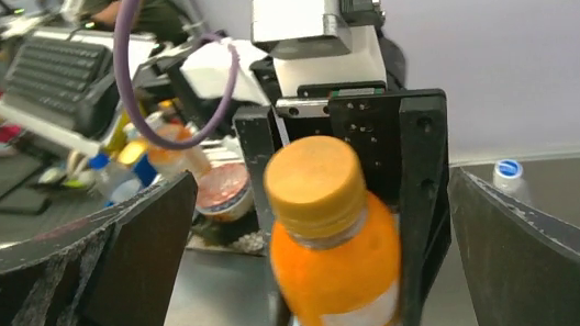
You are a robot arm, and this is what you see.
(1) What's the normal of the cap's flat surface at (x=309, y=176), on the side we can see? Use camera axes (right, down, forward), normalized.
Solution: x=-0.28, y=-0.70, z=-0.66
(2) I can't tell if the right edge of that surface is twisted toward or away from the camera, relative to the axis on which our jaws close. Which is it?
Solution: toward
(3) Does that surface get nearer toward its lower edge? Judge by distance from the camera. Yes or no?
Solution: yes
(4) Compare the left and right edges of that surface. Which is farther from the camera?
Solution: left
